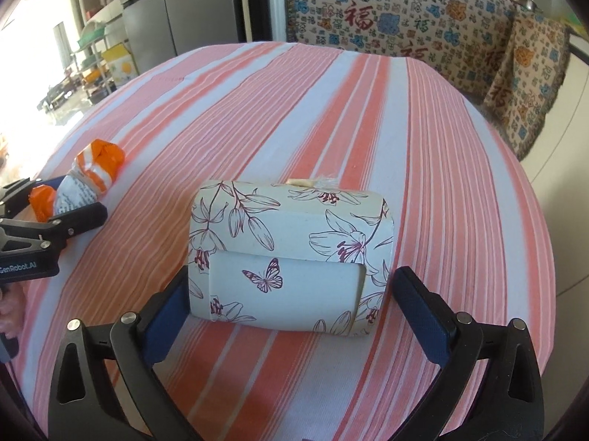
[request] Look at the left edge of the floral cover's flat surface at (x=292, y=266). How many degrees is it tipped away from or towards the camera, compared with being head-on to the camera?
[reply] Away by 1 degree
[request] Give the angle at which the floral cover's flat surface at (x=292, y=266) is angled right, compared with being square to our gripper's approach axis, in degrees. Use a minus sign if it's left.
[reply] -1
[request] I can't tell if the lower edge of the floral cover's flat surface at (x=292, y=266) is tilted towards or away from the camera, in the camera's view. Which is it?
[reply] Away
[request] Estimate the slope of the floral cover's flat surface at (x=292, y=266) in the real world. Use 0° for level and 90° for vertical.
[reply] 39 degrees
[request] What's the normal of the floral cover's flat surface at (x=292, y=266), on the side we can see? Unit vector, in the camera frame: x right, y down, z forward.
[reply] [-0.01, 0.12, -0.99]
